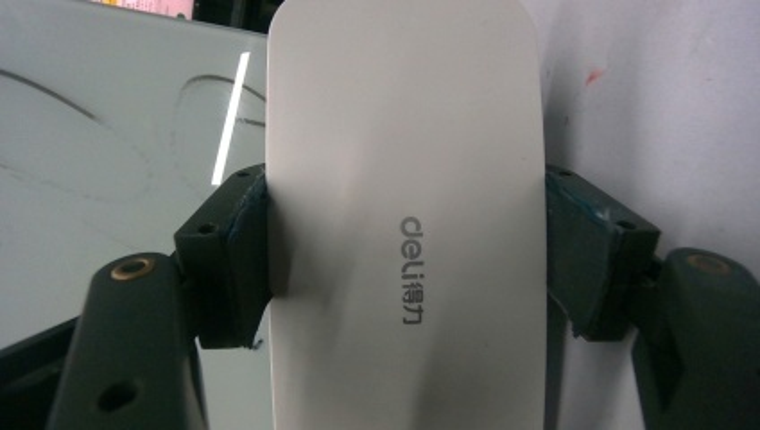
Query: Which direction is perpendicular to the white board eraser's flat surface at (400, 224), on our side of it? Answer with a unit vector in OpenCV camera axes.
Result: (-0.02, 0.02, -1.00)
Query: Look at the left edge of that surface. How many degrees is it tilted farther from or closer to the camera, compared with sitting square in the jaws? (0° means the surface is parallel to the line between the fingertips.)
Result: 1 deg farther
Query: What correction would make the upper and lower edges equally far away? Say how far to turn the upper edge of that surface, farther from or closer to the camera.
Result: Turn it 2 deg farther from the camera
